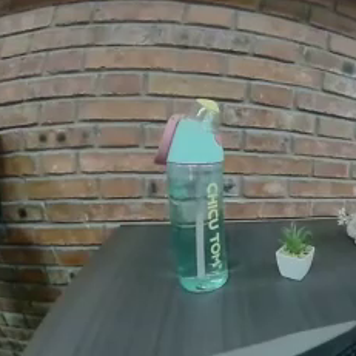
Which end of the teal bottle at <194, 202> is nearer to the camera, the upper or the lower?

upper

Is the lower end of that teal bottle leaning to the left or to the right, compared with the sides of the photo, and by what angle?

4 degrees right

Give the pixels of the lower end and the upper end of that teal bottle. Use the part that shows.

<205, 291> and <194, 112>

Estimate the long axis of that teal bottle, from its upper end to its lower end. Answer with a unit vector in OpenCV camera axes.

(0.04, 0.99, 0.17)

